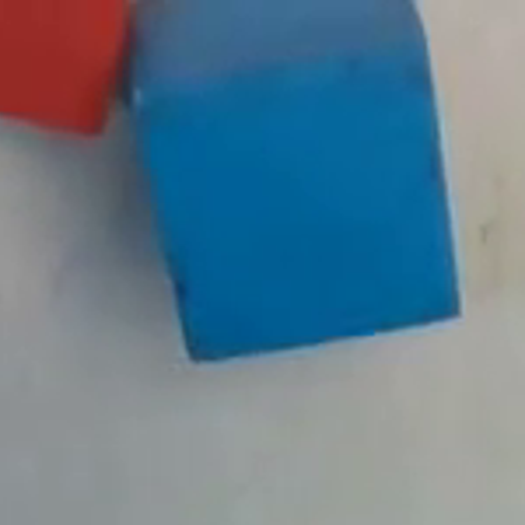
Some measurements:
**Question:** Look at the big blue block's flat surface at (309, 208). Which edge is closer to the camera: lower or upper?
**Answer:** the upper edge

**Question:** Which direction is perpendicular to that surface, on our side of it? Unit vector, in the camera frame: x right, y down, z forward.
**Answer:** x=0.02, y=0.39, z=-0.92

